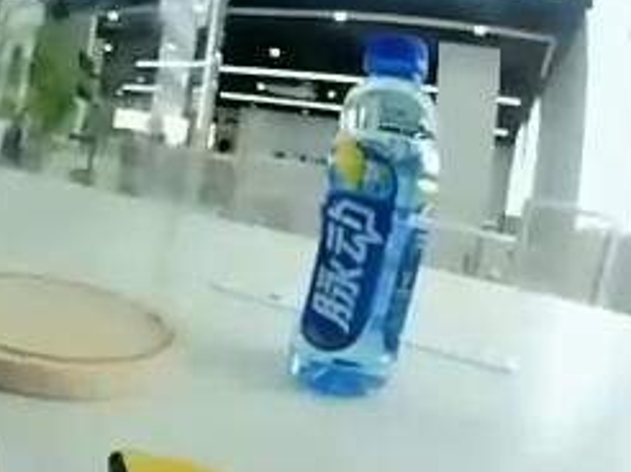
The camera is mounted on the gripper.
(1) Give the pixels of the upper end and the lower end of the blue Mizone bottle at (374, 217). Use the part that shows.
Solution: (389, 34) and (334, 396)
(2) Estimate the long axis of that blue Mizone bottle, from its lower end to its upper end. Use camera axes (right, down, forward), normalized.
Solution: (0.16, -0.98, -0.07)
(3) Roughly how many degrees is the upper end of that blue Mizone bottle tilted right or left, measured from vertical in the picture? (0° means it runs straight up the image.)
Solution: right by 9 deg
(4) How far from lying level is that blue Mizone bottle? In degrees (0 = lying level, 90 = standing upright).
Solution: 88 deg
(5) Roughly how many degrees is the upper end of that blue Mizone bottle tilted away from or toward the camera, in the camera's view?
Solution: toward the camera by 1 deg
